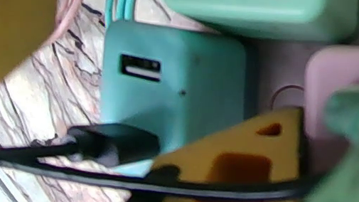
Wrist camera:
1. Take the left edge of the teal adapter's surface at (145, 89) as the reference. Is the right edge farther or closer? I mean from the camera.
Closer
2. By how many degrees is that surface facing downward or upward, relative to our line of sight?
0°
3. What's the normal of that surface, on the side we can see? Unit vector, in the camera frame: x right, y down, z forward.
[-0.49, 0.03, -0.87]
